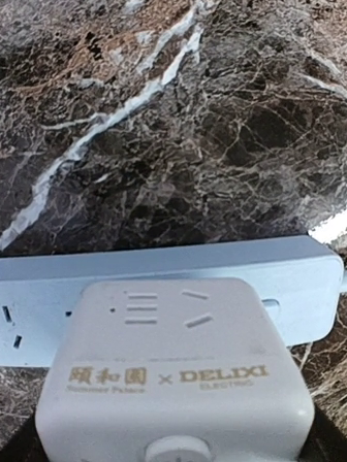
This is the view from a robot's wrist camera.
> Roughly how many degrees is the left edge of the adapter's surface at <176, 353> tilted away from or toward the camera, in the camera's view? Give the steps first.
Normal (right, down, forward): [0.00, -0.95, -0.32]
Result: 1 degree toward
